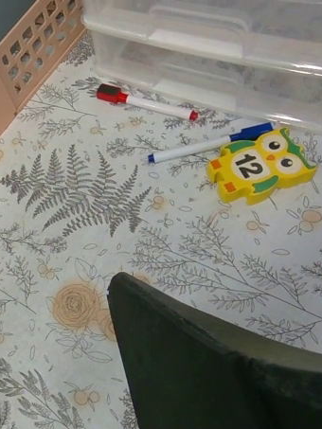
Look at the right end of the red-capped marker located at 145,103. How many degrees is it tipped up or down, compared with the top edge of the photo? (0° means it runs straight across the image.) down by 15°
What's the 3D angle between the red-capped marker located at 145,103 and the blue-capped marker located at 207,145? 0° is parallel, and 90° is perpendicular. 35°
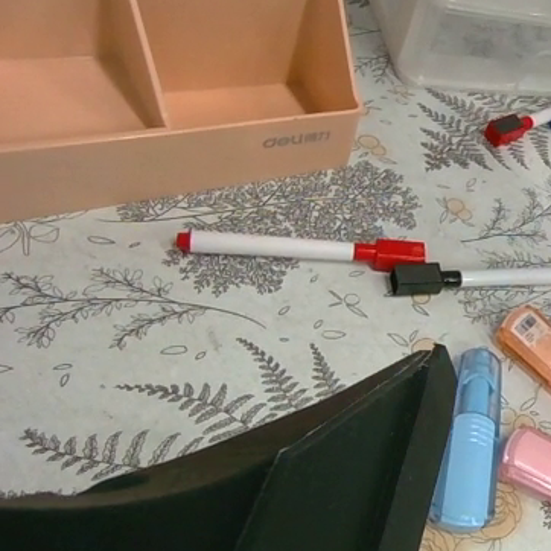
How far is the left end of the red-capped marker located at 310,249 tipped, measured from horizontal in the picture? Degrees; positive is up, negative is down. 4
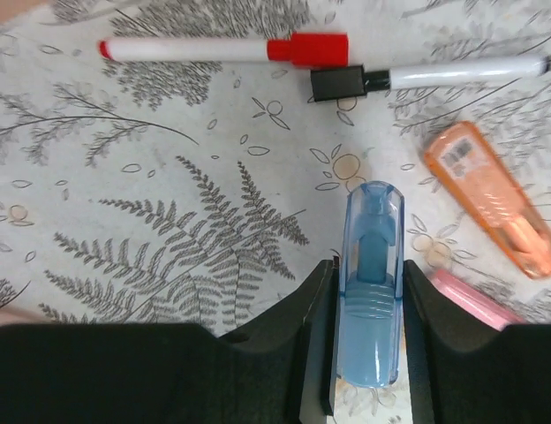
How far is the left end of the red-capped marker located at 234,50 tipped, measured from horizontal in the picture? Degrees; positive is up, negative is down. 0
